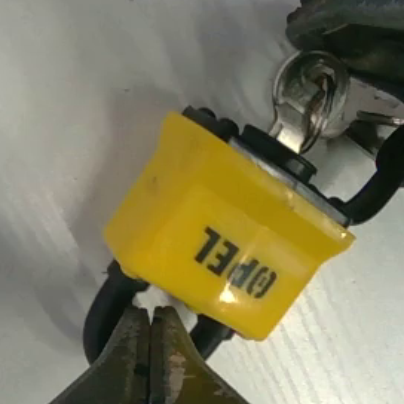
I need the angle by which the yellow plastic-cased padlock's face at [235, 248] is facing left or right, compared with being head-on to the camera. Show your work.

Normal (right, down, forward): (0.30, 0.25, -0.92)
Result: right by 21 deg

